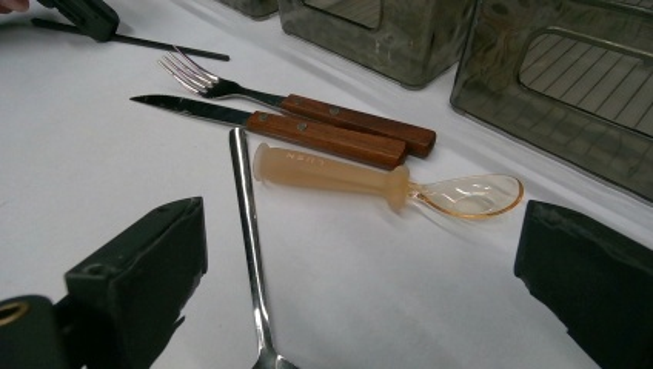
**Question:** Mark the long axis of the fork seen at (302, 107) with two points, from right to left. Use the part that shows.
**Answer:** (435, 140) and (157, 72)

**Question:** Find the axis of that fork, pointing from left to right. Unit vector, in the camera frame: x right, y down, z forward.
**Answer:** x=0.86, y=0.30, z=-0.42

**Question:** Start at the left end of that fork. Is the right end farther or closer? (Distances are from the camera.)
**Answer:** Closer.

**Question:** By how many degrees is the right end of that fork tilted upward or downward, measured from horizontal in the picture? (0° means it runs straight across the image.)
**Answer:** 14° downward.

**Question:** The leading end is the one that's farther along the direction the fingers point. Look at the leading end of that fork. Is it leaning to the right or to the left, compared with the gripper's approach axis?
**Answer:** To the left.

